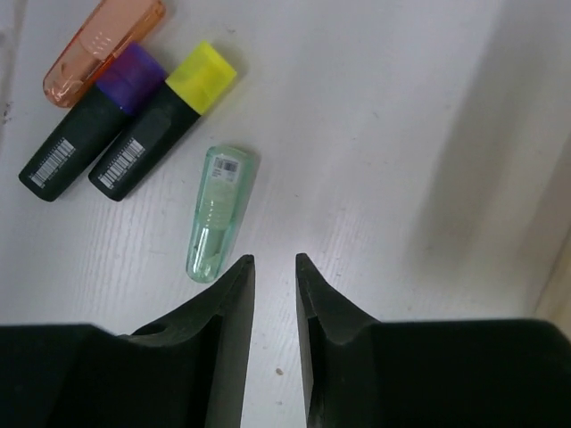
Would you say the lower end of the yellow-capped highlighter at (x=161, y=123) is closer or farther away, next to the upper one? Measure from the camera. Farther away
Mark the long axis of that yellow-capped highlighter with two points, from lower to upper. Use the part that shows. (x=102, y=192) and (x=220, y=55)
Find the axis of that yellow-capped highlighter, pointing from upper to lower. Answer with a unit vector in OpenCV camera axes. x=-0.69, y=0.72, z=0.10
